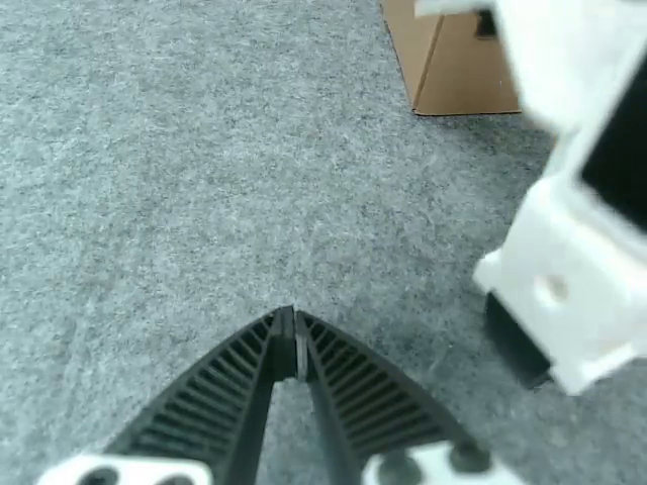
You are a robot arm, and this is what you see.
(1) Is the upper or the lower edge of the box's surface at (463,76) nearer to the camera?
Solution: Upper
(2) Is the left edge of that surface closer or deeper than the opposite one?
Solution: Closer
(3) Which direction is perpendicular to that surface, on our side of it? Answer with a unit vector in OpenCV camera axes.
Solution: [0.08, 0.88, -0.47]
